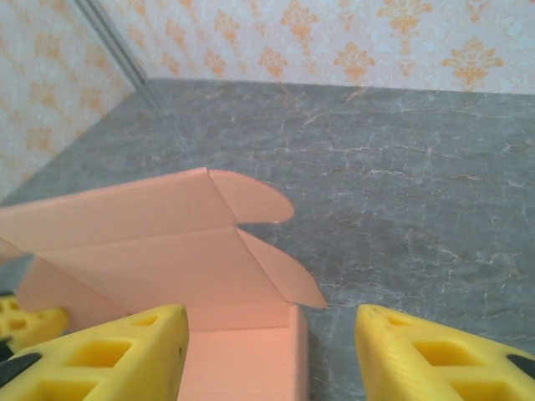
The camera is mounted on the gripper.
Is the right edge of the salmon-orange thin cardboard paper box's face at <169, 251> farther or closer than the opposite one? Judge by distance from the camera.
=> Closer.
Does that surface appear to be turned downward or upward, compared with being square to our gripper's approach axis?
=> Down.
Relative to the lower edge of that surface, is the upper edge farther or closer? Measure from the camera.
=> Closer.
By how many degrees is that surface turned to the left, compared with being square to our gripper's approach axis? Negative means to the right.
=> 4
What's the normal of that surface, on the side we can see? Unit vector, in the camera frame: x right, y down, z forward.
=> (-0.08, 0.75, -0.66)
